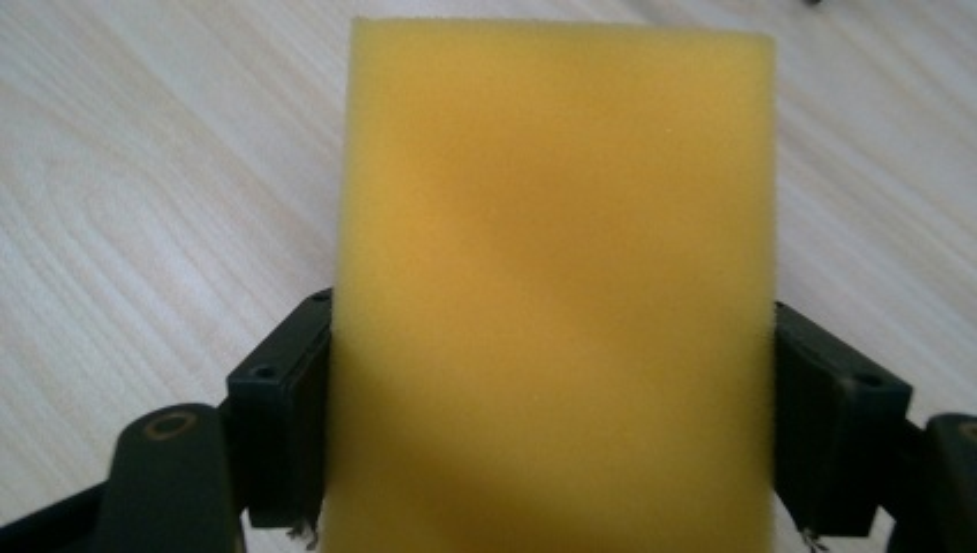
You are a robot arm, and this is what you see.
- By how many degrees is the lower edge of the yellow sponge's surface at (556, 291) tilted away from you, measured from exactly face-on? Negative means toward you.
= 3
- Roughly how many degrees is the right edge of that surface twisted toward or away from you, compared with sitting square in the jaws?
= 1° toward.
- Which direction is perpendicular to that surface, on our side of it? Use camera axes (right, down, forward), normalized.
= (-0.01, 0.02, -1.00)
